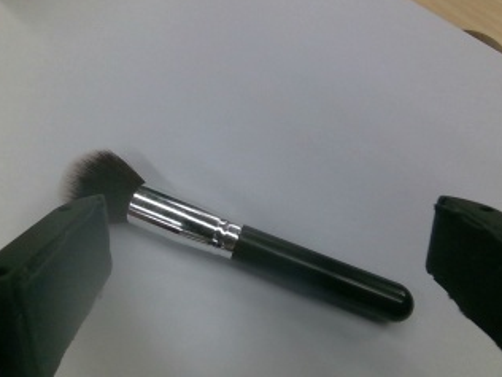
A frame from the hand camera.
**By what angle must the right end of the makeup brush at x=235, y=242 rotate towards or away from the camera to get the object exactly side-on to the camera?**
Turn it away from the camera by 2°.

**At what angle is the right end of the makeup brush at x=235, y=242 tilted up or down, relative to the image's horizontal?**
Down by 23°.

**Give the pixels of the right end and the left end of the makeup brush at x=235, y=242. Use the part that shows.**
x=410, y=315 and x=70, y=172

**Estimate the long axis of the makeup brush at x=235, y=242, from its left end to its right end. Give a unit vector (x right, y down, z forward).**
(0.93, 0.38, -0.04)

